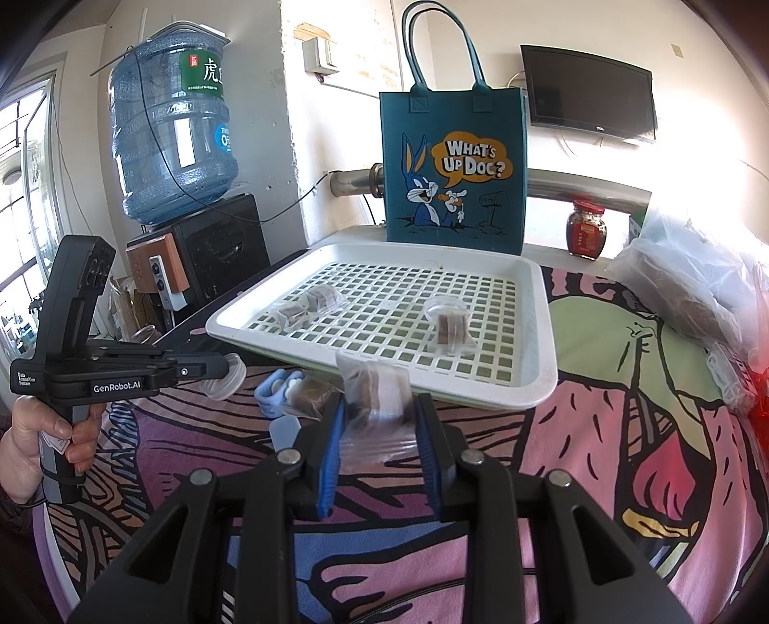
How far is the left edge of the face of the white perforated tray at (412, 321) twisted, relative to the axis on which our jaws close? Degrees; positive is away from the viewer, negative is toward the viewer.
5
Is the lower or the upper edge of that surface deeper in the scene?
Upper.
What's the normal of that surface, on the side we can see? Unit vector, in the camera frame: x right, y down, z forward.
[-0.07, -0.86, -0.50]
